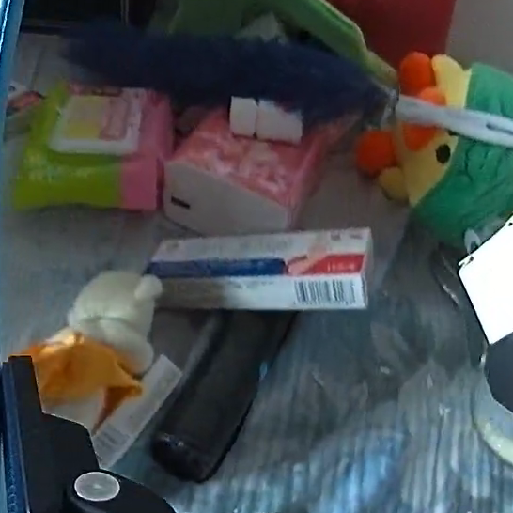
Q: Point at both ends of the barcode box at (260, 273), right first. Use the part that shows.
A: (373, 268) and (147, 276)
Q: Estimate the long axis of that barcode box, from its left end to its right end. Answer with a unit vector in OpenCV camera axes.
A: (0.93, -0.04, -0.36)
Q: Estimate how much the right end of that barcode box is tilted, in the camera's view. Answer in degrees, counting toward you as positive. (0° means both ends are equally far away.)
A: 22
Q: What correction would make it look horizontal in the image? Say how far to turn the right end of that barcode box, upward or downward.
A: Turn it 2° down
